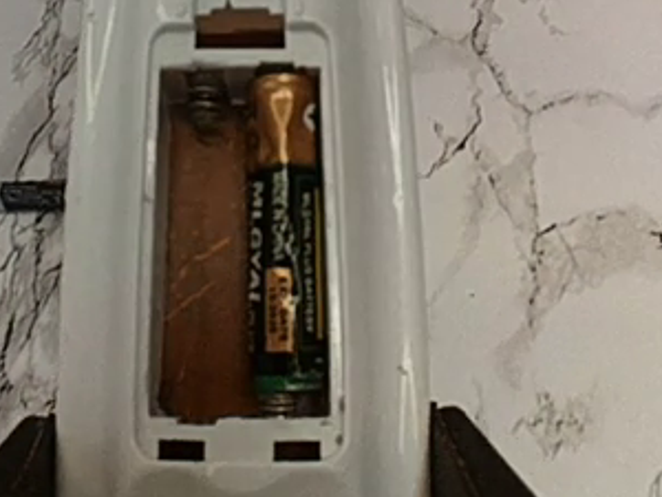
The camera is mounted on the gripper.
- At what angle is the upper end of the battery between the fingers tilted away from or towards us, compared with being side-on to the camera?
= away from us by 11 degrees
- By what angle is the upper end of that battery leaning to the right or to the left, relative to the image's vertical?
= to the left by 1 degree
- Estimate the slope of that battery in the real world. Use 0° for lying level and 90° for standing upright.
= 19 degrees
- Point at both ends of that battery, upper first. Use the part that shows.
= (284, 64) and (288, 414)
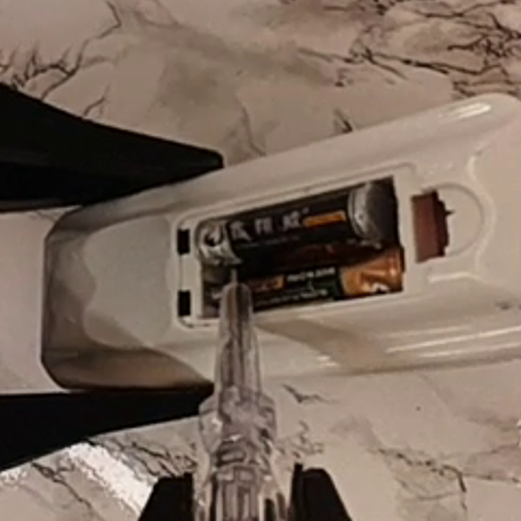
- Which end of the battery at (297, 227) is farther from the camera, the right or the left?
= the left end
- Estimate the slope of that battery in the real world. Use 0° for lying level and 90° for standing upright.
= 15 degrees
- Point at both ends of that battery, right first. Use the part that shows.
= (397, 207) and (196, 247)
